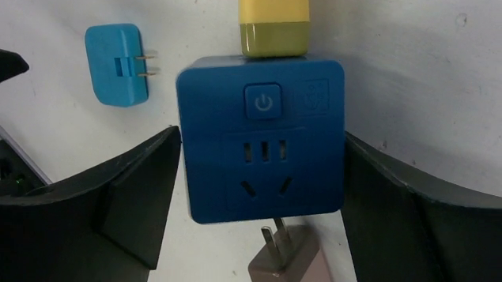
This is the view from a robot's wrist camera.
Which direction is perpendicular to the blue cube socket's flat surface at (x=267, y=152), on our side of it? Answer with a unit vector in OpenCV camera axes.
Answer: x=0.07, y=0.30, z=-0.95
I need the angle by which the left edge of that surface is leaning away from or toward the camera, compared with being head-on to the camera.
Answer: 7 deg toward
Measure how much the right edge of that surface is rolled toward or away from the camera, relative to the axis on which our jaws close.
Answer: 5 deg away
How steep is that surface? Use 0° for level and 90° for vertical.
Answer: 39 deg
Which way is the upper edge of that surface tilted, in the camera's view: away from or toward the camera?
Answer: Toward
